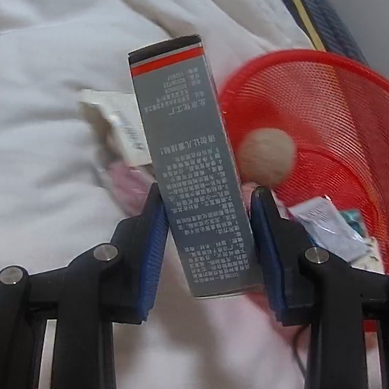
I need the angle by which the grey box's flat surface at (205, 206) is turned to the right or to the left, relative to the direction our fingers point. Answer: 7° to the left
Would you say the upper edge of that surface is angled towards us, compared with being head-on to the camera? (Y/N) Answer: Y
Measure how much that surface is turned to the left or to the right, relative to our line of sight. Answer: 7° to the left
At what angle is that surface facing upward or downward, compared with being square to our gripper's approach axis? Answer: 17° upward
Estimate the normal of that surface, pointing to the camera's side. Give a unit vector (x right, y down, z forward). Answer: [-0.15, 0.22, -0.96]
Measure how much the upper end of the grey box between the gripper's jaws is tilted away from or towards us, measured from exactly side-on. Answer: 5° towards us
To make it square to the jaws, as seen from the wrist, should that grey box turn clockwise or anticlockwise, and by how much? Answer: turn it 15° clockwise
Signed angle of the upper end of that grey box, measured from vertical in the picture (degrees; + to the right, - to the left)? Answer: -14
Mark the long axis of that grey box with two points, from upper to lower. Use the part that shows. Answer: (163, 41) and (228, 295)
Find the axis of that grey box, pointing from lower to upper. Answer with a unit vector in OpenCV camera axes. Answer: [-0.25, -0.96, -0.15]
